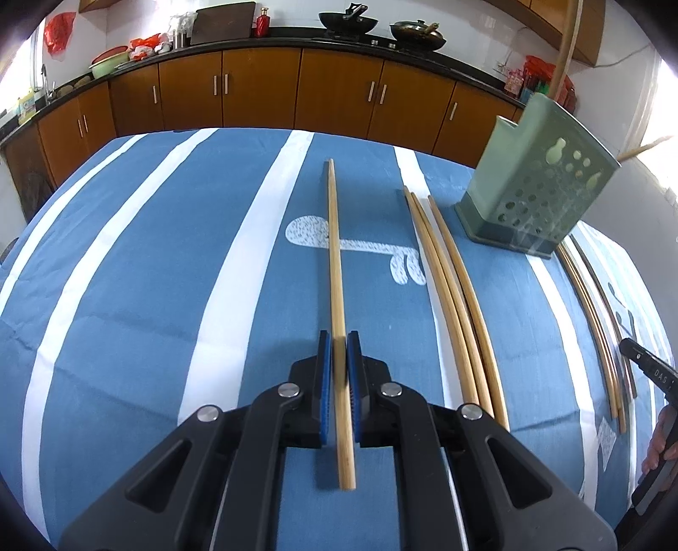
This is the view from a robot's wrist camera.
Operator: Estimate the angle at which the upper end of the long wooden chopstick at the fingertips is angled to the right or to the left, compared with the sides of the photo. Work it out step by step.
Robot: Ends: upper (x=330, y=159); lower (x=346, y=490)
Result: 3° left
